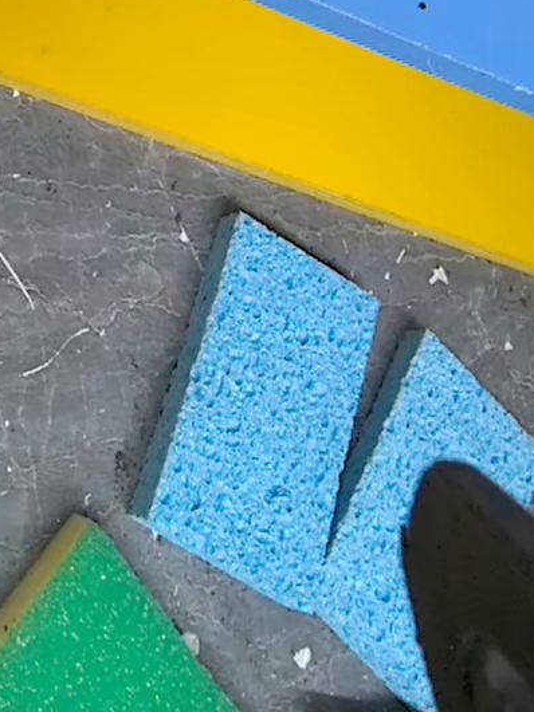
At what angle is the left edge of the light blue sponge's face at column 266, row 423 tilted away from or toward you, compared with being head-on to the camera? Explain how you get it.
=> Normal (right, down, forward): (0.60, -0.03, -0.80)
Result: 36 degrees toward
